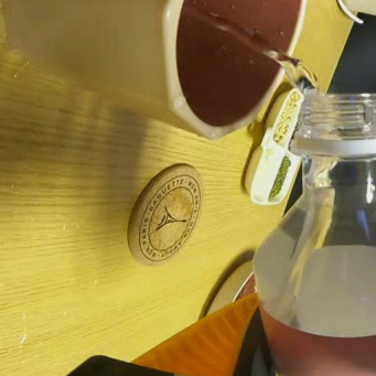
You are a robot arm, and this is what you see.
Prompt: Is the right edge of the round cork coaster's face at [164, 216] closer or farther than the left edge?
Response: farther

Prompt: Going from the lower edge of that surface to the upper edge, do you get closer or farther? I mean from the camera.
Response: closer

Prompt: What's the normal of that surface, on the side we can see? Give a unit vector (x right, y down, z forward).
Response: [0.76, 0.21, -0.61]

